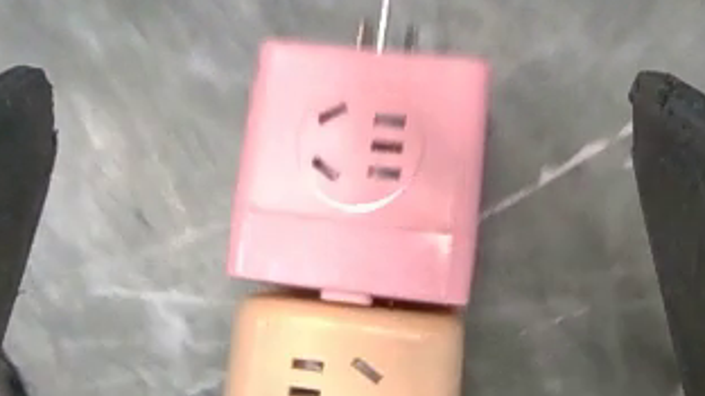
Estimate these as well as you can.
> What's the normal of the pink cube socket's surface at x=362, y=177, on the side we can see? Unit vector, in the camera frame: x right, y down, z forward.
(-0.11, -0.12, -0.99)
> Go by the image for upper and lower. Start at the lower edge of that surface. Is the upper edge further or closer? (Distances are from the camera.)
further
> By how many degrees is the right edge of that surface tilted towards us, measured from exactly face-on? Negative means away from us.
6
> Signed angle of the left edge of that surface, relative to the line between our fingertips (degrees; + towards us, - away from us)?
-5
